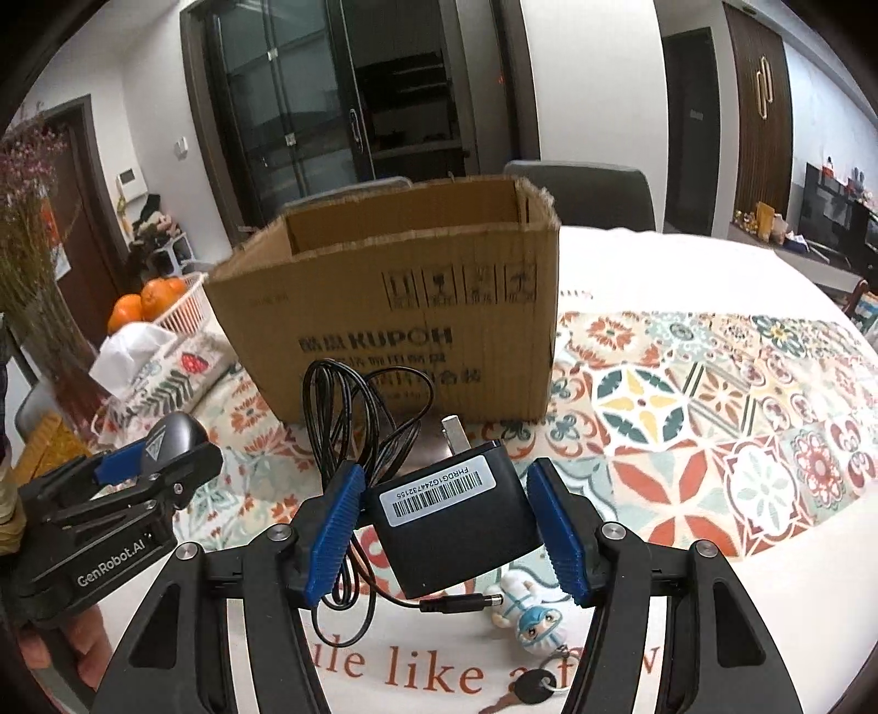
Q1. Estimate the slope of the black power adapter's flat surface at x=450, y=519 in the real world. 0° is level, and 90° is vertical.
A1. 18 degrees

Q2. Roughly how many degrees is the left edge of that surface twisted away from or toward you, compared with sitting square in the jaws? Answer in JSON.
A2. {"direction": "toward", "degrees": 1}

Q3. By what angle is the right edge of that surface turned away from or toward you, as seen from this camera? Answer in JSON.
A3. {"direction": "away", "degrees": 2}

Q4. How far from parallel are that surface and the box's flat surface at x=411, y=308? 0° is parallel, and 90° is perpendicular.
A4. 76 degrees

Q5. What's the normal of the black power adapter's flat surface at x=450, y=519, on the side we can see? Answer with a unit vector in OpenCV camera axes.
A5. x=0.00, y=-0.58, z=-0.82

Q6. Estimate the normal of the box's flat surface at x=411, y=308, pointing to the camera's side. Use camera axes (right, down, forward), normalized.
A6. x=-0.10, y=0.65, z=-0.75

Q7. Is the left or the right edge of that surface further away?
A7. left

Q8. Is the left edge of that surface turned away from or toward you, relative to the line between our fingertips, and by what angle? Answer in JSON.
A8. {"direction": "away", "degrees": 5}

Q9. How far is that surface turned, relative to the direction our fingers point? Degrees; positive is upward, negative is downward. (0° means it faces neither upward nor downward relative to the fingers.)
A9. -30

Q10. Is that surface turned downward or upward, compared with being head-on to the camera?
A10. down

